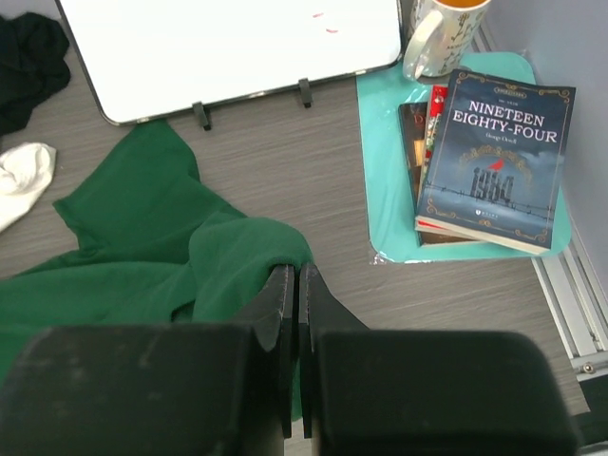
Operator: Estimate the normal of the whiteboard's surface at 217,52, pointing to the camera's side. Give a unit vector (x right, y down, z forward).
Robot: [0.07, 0.38, -0.92]
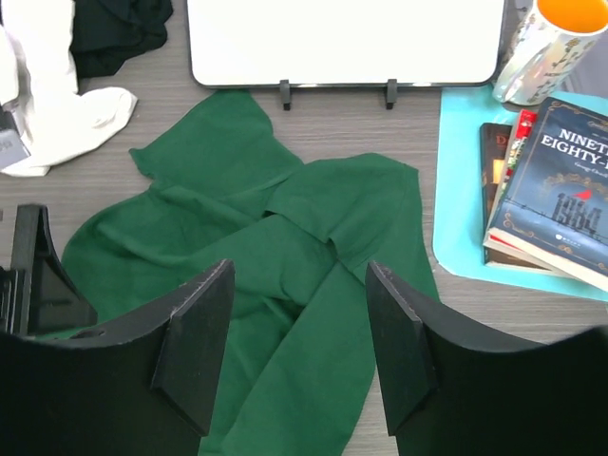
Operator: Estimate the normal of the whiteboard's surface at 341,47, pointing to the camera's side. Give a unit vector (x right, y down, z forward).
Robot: [-0.05, 0.27, -0.96]
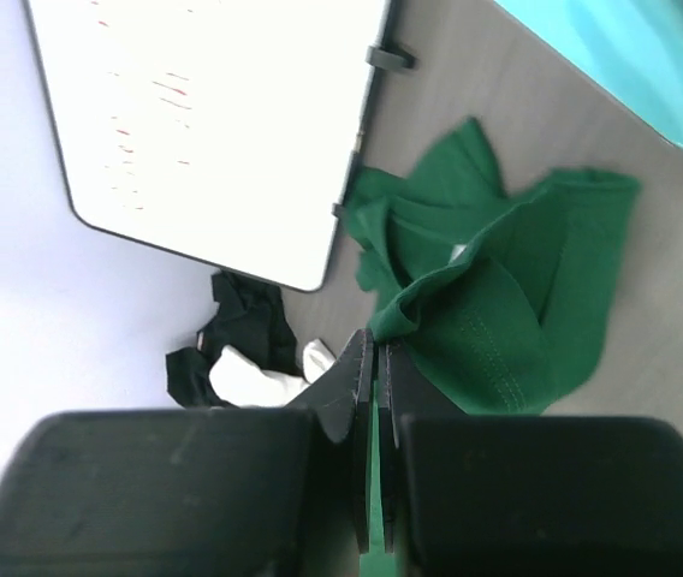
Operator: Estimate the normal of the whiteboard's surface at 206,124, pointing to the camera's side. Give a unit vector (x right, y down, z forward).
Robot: [-0.22, 0.63, -0.75]
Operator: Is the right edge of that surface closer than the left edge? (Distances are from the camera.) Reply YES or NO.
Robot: YES
